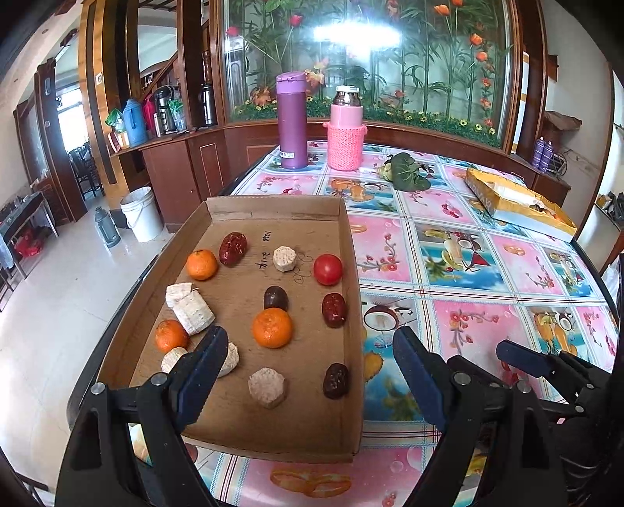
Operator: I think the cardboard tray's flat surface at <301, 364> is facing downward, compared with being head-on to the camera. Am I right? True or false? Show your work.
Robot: Normal (right, down, forward): (-0.01, -0.76, -0.65)
Result: false
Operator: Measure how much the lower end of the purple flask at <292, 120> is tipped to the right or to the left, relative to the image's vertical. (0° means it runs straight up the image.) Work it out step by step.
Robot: Ends: lower <294, 169>; upper <290, 71>
Result: right by 2 degrees
